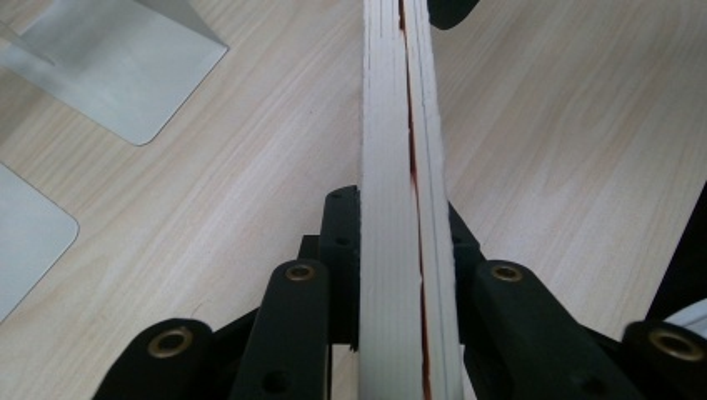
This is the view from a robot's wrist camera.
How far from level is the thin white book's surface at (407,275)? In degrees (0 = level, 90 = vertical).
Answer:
10°
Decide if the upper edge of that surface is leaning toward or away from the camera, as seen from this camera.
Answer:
away from the camera
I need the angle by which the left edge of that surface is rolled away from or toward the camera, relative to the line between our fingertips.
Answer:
toward the camera by 3°
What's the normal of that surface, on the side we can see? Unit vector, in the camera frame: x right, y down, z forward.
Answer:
x=0.05, y=-0.45, z=-0.89
